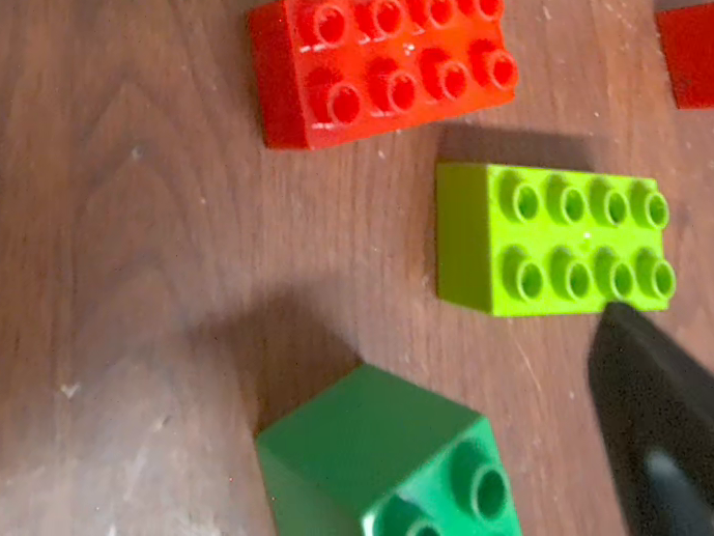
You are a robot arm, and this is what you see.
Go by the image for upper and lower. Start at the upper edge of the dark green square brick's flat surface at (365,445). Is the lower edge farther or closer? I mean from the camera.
closer
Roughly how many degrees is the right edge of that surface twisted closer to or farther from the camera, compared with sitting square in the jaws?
closer by 17 degrees
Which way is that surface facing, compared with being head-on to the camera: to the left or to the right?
left
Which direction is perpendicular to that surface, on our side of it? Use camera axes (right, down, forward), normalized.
[-0.28, -0.90, -0.32]
